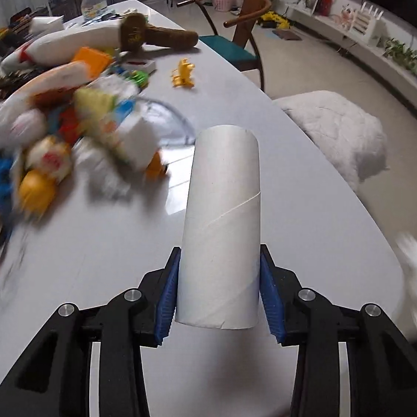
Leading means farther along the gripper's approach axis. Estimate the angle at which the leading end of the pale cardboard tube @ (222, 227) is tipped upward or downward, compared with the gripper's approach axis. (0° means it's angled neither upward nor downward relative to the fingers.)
Upward by 50 degrees

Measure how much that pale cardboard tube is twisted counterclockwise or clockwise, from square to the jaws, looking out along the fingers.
Clockwise by 3 degrees

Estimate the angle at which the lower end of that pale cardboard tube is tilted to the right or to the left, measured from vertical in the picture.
To the left by 2 degrees

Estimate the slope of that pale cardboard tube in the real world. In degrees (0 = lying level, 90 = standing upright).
4 degrees

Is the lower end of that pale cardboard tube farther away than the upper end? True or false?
False

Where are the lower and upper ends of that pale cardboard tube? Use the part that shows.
(218, 328) and (226, 125)

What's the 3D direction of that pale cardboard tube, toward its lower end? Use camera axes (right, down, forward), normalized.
x=-0.06, y=0.92, z=-0.38

